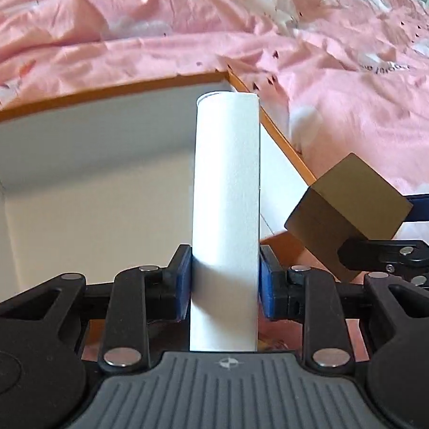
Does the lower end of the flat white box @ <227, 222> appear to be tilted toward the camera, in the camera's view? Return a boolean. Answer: true
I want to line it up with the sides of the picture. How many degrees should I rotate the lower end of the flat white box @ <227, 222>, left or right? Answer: turn it 1° right
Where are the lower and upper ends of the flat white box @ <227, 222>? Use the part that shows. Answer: <223, 352> and <230, 91>
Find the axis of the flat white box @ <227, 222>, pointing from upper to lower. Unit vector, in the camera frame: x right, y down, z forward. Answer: [-0.03, 0.98, -0.19]
